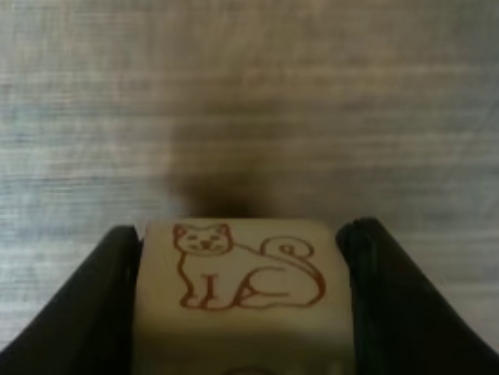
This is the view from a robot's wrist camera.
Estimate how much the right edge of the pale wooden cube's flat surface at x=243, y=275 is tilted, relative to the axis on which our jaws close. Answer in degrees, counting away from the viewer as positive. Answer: 1
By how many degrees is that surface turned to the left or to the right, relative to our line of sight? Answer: 2° right
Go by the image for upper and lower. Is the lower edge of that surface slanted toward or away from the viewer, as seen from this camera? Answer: toward
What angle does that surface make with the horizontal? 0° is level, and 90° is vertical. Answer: 85°
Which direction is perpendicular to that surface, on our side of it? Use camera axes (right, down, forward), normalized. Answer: x=0.02, y=-0.85, z=-0.52
